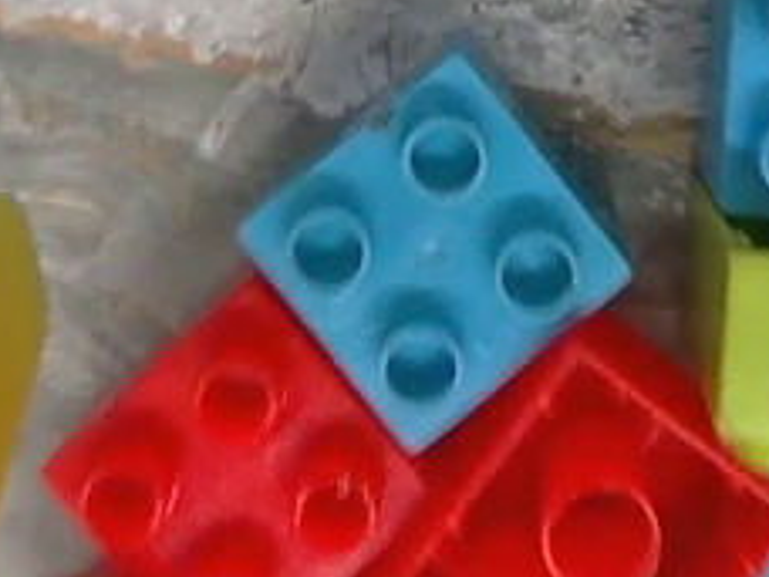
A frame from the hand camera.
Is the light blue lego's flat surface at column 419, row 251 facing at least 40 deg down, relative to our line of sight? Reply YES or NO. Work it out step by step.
Normal (right, down, forward): x=-0.08, y=0.31, z=-0.95
Result: NO
